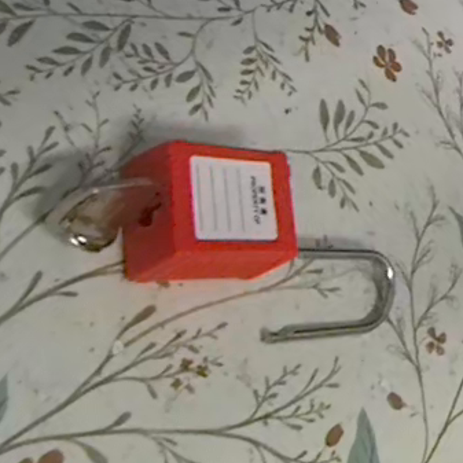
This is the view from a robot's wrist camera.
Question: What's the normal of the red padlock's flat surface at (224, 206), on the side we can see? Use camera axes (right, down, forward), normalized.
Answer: [0.64, -0.31, -0.70]

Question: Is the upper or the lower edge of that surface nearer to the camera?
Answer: lower

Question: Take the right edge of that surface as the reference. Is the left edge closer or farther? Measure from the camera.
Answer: closer

